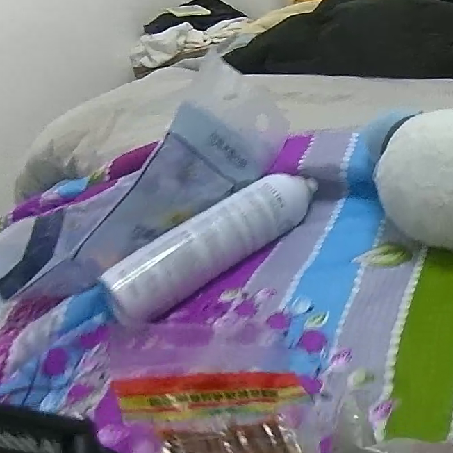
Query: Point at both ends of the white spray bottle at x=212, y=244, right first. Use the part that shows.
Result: x=316, y=183 and x=112, y=312
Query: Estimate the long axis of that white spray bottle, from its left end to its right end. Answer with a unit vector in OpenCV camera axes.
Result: (0.78, -0.46, 0.42)
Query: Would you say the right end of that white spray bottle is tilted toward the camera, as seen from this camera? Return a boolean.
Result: false
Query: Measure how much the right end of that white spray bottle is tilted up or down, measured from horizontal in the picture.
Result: 32 degrees up
